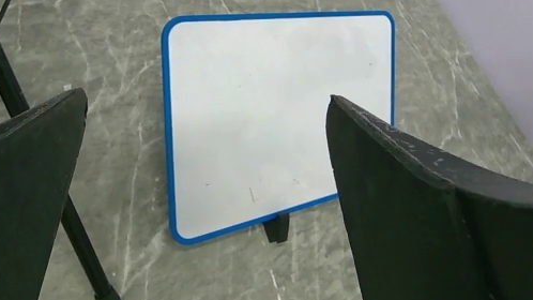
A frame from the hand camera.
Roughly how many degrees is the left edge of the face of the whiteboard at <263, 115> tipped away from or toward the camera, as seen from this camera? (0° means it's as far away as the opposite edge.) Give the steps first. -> Normal (right, down, forward): x=0.57, y=0.24, z=-0.78
Result: 35° toward
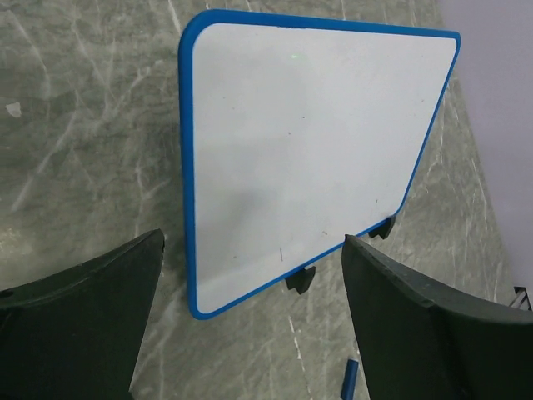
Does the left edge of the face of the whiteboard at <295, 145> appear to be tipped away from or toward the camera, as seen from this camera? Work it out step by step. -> Normal (right, down, forward): x=0.64, y=0.45, z=-0.63
Result: Toward
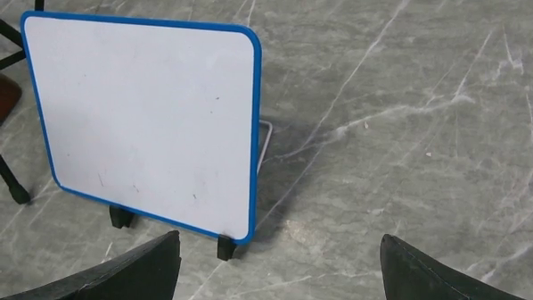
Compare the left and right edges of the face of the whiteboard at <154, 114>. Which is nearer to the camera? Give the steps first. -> Normal (right, down, forward): x=-0.44, y=0.23, z=-0.86
Result: Right
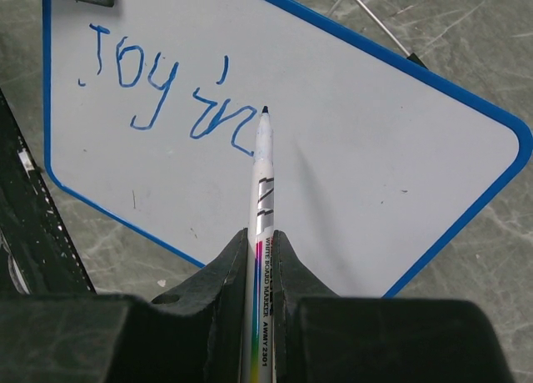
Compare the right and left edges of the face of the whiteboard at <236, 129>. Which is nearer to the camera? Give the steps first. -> Normal (right, down, forward): x=-0.24, y=0.47, z=-0.85
Result: Right
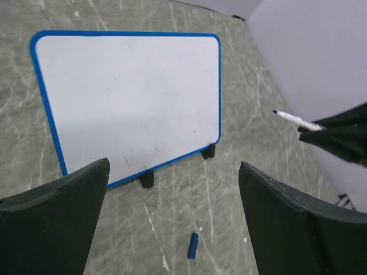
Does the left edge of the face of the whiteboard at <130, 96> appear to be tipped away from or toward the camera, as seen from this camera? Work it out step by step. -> Normal (right, down, forward): x=0.64, y=0.23, z=-0.74
Result: Toward
